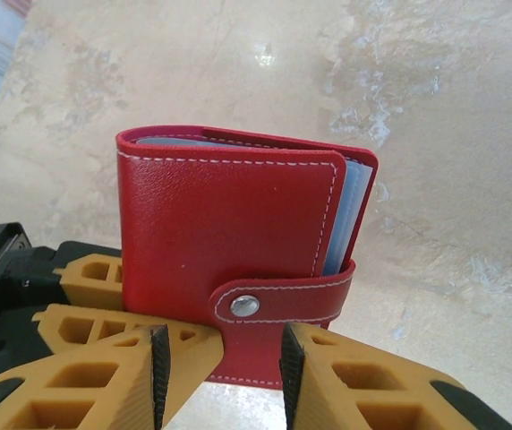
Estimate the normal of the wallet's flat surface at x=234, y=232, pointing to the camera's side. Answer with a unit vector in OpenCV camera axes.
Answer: [0.02, 0.51, -0.86]
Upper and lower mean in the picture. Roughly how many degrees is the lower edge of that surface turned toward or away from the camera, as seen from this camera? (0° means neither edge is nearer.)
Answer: away from the camera by 33°
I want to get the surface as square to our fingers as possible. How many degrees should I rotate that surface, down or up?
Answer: turn it up by 4°
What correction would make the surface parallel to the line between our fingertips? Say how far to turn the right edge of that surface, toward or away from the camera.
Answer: turn it away from the camera by 3°
